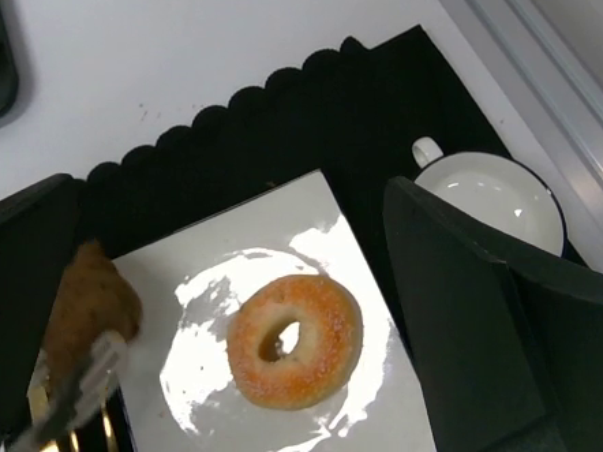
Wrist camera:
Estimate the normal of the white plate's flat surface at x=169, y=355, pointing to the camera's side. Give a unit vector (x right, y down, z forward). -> [-0.14, -0.15, -0.98]
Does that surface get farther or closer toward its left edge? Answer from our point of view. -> farther
